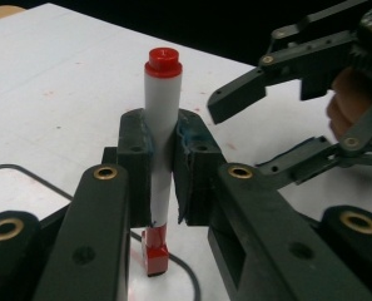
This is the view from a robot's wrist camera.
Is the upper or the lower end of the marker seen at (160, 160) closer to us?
Upper
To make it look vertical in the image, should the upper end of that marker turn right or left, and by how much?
Turn it 3 degrees left
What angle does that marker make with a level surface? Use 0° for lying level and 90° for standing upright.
76 degrees
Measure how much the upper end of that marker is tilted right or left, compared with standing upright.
10 degrees left
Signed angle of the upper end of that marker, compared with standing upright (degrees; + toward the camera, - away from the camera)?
-11
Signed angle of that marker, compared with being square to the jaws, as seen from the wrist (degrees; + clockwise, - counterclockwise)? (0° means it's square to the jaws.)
0
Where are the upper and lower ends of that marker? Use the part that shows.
(165, 48) and (155, 275)
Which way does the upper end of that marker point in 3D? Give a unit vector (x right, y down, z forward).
[0.08, -0.86, -0.50]
